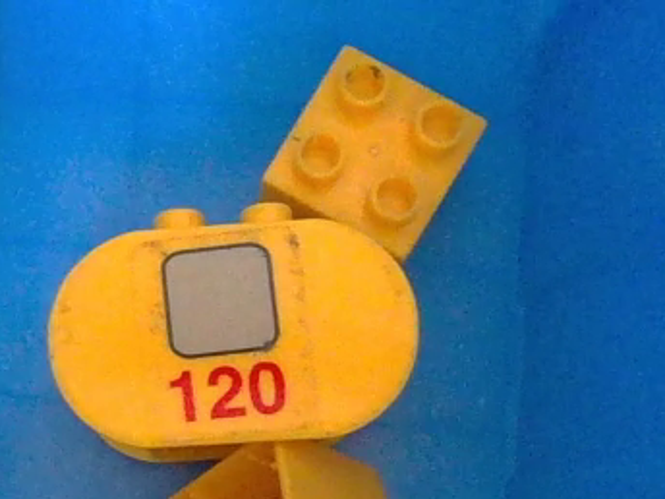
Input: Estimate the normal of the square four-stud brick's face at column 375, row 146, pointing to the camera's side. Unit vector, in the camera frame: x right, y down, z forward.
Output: x=0.20, y=-0.26, z=-0.95
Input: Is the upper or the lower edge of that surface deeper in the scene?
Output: The upper edge
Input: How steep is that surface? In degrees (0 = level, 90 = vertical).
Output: 7°
